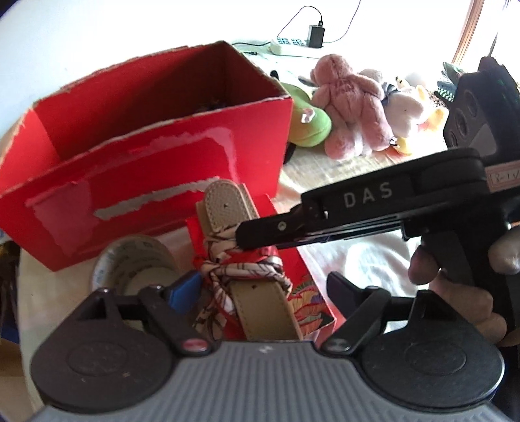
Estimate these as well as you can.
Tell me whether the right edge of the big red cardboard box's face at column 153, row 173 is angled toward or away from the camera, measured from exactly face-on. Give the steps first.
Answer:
Normal (right, down, forward): [0.41, 0.76, -0.50]
Result: away
